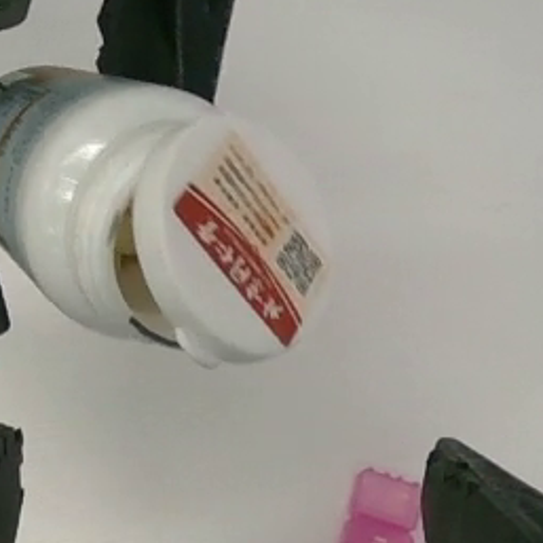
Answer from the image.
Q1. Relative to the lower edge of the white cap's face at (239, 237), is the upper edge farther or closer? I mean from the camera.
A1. Farther

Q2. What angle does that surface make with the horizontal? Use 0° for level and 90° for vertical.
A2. 35°

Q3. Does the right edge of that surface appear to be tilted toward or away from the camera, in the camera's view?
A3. Away from the camera

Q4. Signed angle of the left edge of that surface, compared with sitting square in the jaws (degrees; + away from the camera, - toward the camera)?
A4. -39

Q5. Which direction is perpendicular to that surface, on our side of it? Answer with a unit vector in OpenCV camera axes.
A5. x=0.67, y=-0.13, z=-0.73

